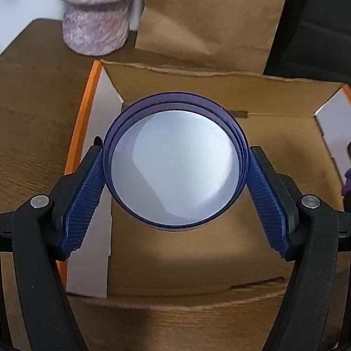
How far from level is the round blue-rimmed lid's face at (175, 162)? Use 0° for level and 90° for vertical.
18 deg.
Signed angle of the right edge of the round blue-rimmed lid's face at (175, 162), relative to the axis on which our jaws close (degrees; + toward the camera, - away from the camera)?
0
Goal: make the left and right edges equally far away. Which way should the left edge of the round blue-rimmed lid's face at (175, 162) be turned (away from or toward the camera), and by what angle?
Turn it away from the camera by 1 deg.
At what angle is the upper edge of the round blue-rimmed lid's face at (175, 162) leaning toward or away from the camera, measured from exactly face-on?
Away by 14 deg.
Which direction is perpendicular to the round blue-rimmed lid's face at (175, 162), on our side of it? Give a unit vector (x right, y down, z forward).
(0.02, -0.18, -0.98)
